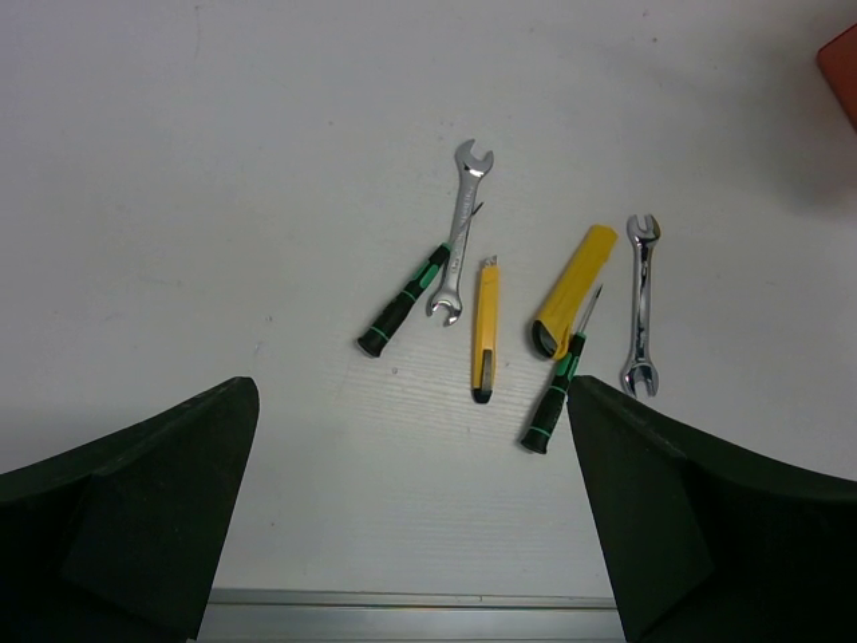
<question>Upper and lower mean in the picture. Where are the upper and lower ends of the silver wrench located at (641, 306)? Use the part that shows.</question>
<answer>(645, 215) and (637, 397)</answer>
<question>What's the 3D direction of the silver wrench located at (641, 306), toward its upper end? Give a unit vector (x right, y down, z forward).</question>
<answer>[0.13, -0.97, 0.22]</answer>
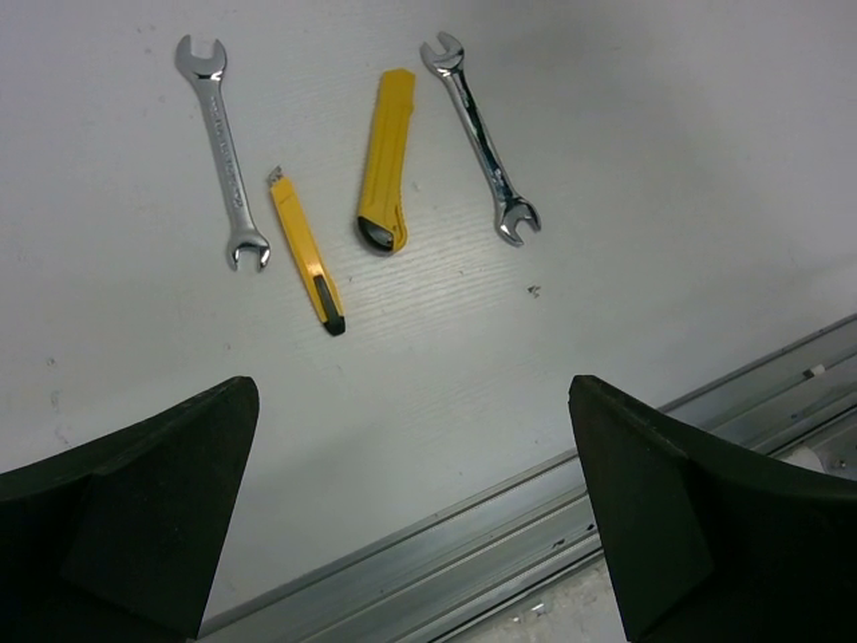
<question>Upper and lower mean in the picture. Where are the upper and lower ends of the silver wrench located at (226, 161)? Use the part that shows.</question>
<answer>(193, 34) and (254, 271)</answer>
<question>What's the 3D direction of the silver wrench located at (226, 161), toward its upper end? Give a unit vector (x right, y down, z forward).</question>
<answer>[-0.26, -0.97, 0.03]</answer>
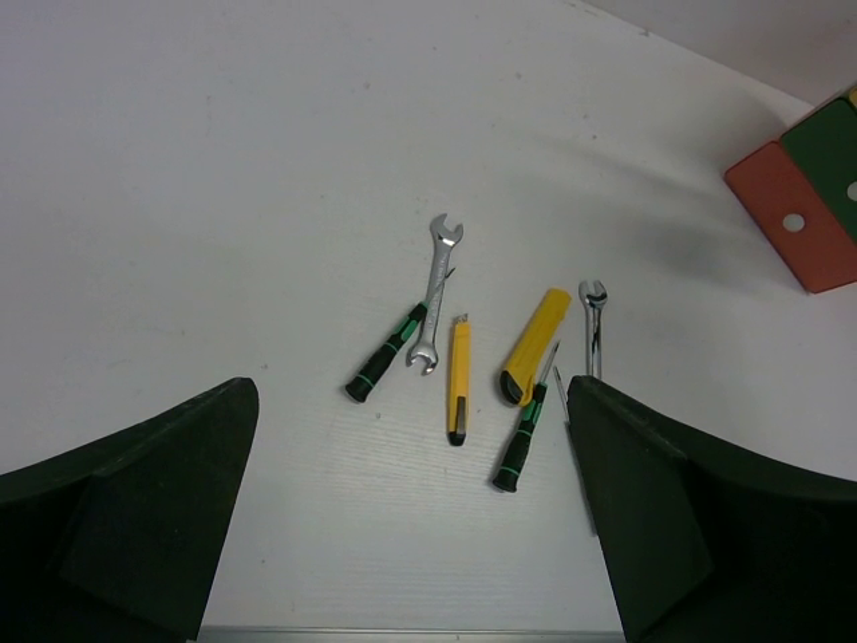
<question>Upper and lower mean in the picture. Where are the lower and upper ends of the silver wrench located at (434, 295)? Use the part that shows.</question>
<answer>(420, 373) and (448, 215)</answer>
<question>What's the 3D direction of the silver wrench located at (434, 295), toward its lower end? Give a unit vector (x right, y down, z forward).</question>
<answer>[-0.16, 0.91, -0.38]</answer>
